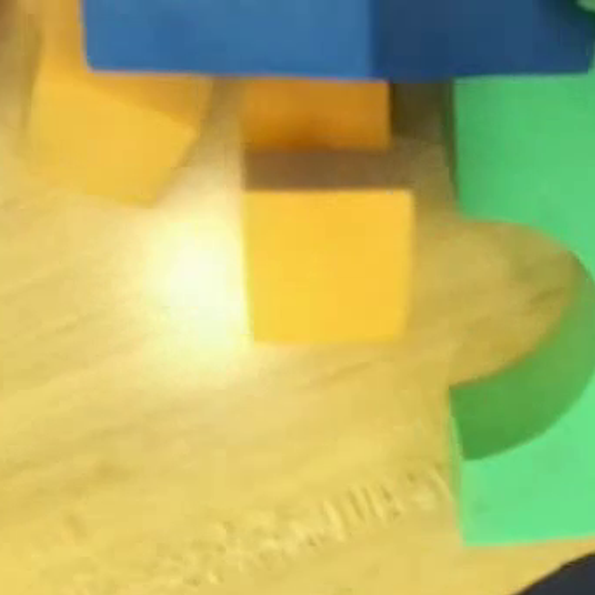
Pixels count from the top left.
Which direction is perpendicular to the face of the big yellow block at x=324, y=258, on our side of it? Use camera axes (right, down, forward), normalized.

[0.02, 0.54, -0.84]

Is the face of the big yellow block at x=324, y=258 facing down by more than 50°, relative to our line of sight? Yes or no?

No

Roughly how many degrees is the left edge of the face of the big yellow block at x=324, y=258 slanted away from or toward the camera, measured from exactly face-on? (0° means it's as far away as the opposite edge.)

Toward the camera by 3°

